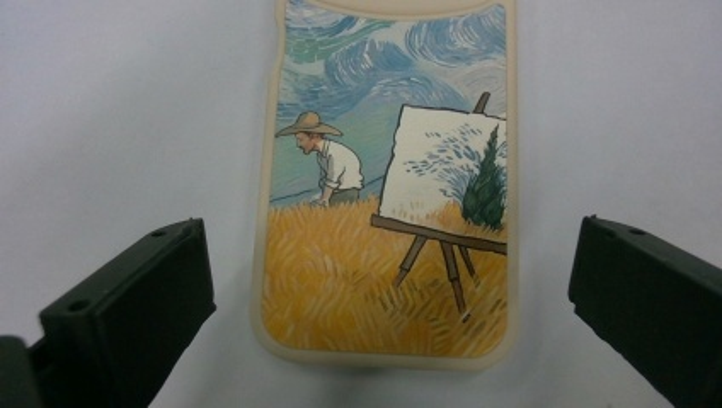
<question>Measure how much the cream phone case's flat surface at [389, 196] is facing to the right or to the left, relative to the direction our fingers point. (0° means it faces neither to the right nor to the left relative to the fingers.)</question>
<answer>2° to the left</answer>
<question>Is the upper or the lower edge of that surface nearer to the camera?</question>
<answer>The lower edge</answer>
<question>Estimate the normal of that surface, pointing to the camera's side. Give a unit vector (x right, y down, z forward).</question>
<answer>[-0.04, -0.15, -0.99]</answer>
